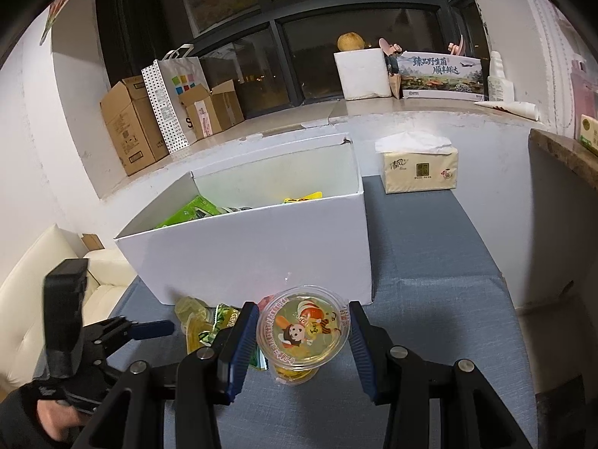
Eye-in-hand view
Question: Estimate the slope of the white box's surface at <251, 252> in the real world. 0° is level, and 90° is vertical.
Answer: 90 deg

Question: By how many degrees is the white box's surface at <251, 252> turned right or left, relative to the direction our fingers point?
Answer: 9 deg left

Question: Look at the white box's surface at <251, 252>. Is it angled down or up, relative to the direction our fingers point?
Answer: Down

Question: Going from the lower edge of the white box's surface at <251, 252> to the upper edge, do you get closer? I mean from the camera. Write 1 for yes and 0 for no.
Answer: 1

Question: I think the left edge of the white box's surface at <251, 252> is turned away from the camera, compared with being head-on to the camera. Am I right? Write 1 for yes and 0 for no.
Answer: 1

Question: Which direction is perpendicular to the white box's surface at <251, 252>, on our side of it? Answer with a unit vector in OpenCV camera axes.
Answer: x=-0.14, y=0.57, z=-0.81

